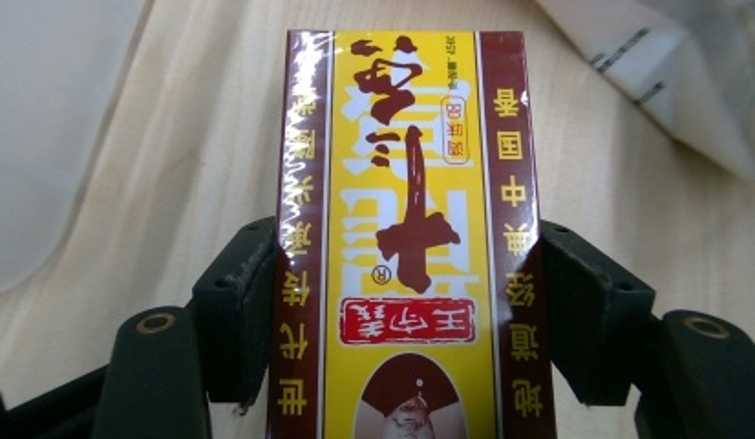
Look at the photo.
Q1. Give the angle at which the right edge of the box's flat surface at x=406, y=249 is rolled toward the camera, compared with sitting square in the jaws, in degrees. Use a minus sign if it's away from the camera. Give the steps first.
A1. Normal (right, down, forward): x=0.01, y=-0.22, z=-0.98
Line between the fingertips: x=1.00, y=0.00, z=0.02
Result: 1

